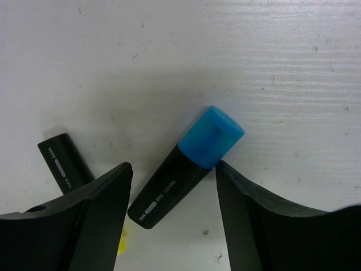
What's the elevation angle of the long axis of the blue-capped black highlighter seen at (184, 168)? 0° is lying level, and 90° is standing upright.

3 deg

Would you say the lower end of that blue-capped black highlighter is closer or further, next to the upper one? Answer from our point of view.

Further

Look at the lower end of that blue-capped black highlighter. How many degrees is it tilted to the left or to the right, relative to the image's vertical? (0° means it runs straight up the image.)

Left by 40 deg

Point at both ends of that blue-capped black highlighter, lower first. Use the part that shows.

(137, 224) and (228, 115)

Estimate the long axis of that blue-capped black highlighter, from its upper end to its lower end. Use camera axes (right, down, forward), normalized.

[-0.54, 0.72, 0.43]

